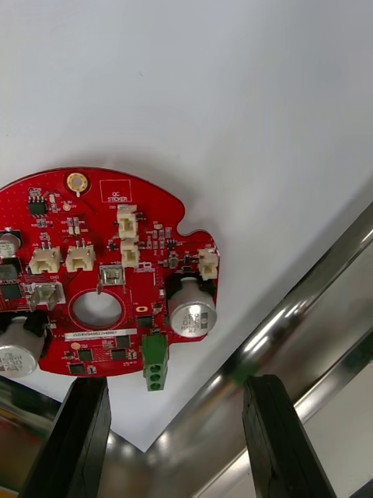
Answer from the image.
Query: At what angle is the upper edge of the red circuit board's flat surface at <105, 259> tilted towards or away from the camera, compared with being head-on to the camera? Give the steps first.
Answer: Normal (right, down, forward): [0.13, 0.49, -0.86]
Result: 31° towards the camera
